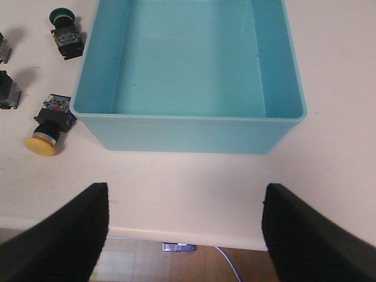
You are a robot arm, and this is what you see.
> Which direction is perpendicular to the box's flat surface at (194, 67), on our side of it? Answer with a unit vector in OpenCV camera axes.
x=0.03, y=-0.44, z=-0.90
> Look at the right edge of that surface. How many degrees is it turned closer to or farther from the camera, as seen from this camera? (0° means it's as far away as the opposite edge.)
Farther by 4 degrees
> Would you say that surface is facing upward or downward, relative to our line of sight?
Up
